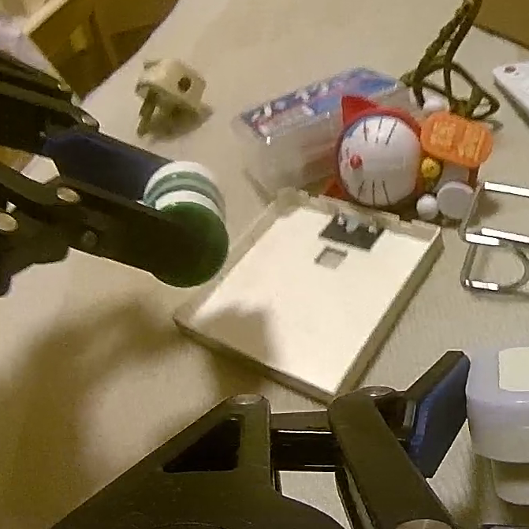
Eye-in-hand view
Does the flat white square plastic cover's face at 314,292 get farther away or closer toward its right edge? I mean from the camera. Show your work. Normal (right, down, forward): [-0.30, -0.71, -0.64]
Result: Closer
